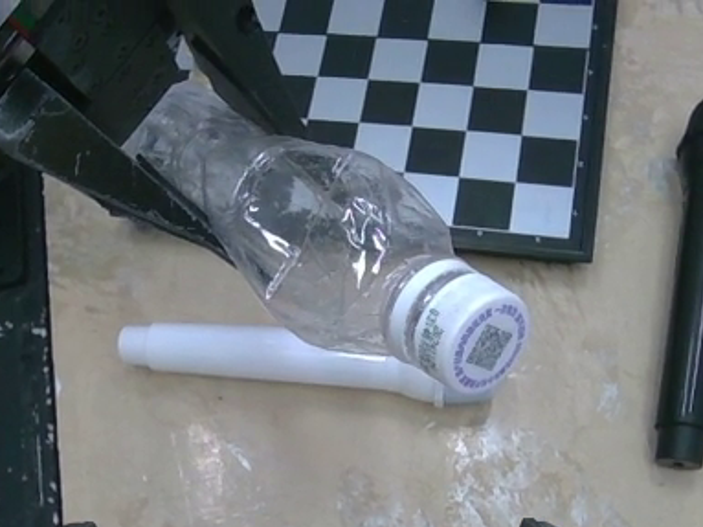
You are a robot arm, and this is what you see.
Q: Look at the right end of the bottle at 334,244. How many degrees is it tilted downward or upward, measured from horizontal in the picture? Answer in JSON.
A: {"direction": "down", "degrees": 36}
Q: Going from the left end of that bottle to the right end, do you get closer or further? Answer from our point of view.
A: Closer.
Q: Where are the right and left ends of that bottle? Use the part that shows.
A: 508,371 and 146,109
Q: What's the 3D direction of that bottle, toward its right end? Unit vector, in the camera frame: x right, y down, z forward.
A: (0.64, 0.45, -0.62)
